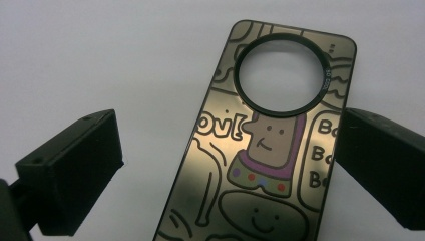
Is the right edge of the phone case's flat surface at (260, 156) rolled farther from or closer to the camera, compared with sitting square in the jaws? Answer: closer to the camera
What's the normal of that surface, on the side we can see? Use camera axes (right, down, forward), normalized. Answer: (-0.17, -0.29, -0.94)
